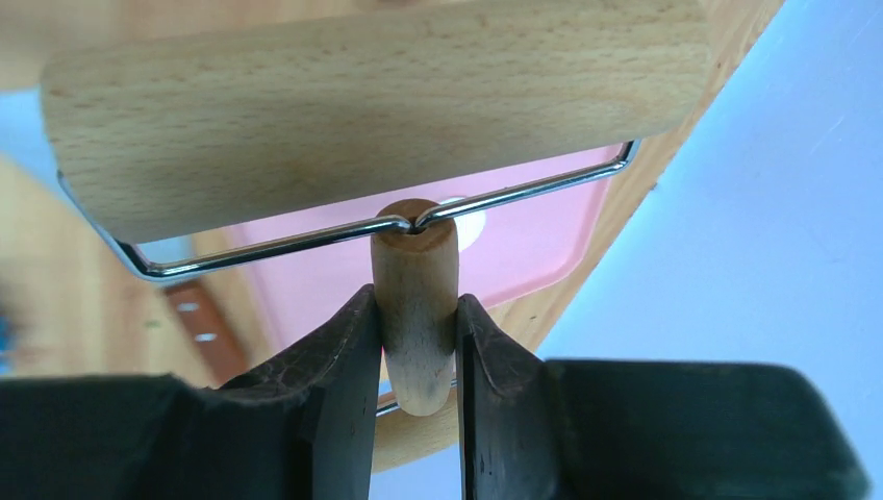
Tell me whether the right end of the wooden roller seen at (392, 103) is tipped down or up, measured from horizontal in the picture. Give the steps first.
Ends: right (708, 60); left (54, 152)
Result: up
